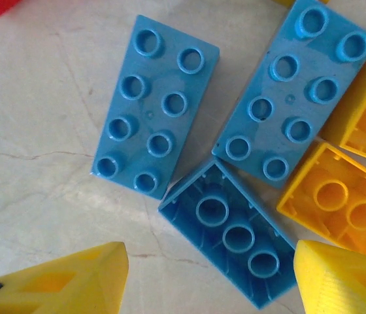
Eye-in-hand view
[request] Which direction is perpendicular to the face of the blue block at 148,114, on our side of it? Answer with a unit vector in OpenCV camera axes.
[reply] x=-0.13, y=0.23, z=-0.97
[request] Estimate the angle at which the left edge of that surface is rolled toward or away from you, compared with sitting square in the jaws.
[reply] away by 2°
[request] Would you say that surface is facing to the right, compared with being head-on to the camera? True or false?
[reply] false
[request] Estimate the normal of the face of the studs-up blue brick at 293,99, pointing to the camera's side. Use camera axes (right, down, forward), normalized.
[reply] x=-0.18, y=0.24, z=-0.95
